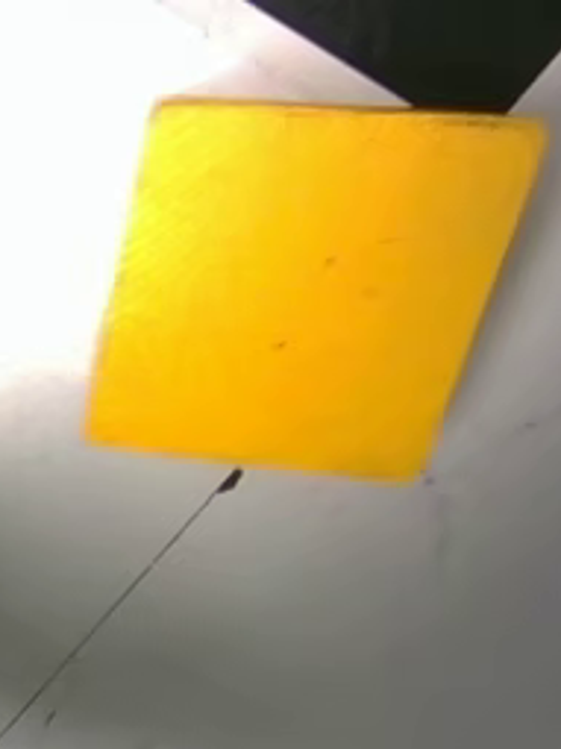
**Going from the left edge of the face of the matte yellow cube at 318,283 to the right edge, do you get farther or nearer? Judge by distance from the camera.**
farther

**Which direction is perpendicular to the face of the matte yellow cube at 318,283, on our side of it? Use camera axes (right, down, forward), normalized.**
(0.13, 0.20, -0.97)

